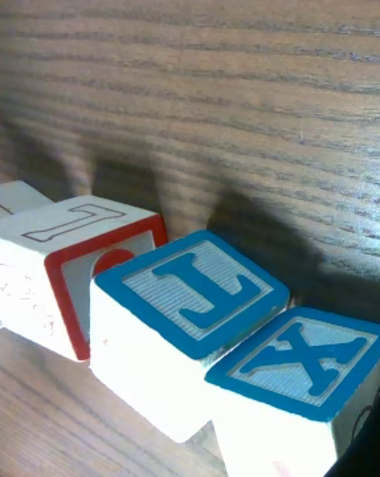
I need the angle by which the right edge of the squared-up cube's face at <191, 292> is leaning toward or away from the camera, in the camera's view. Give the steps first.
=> Normal (right, down, forward): [0.04, -0.76, -0.65]
Result: away from the camera by 2 degrees
